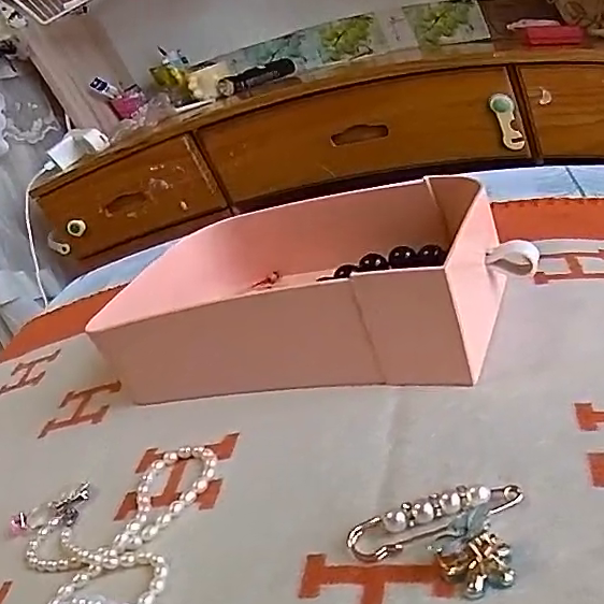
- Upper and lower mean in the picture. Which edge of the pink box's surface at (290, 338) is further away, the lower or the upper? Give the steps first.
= Normal (right, down, forward): [-0.35, 0.47, -0.81]
Result: Lower.
